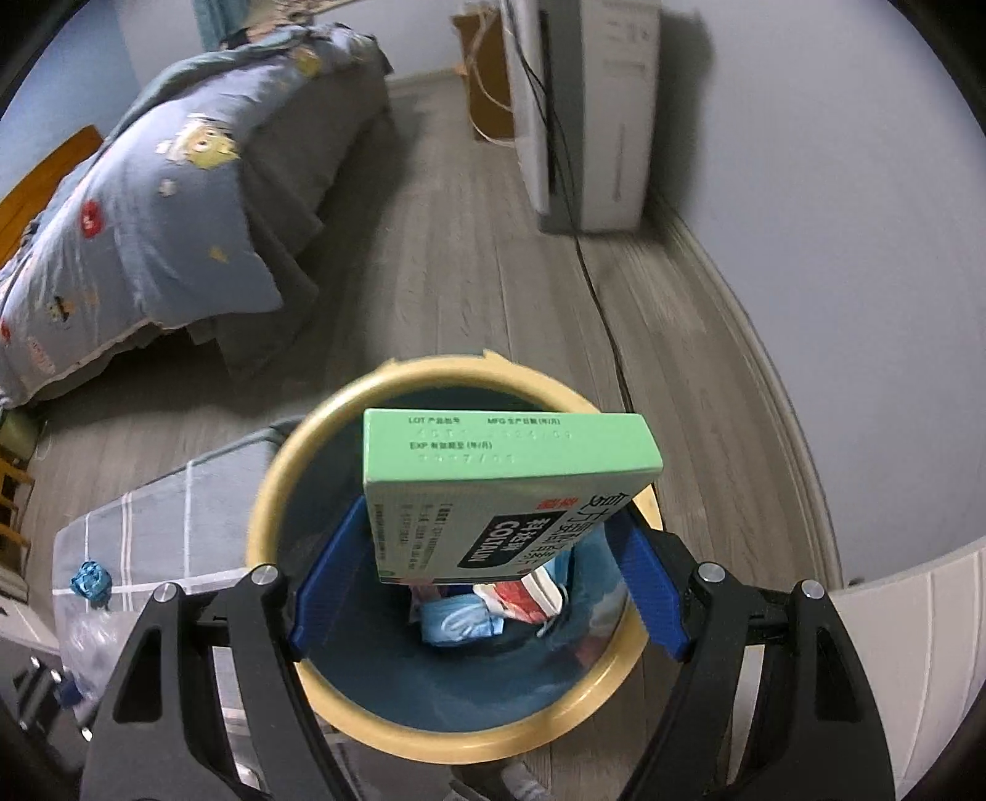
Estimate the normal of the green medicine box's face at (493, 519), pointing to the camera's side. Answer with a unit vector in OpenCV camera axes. x=0.15, y=0.76, z=-0.63
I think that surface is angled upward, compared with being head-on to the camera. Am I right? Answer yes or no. no
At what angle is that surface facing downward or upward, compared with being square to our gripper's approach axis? down by 36°
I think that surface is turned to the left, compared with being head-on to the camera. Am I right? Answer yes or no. no
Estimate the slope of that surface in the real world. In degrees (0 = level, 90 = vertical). 82°
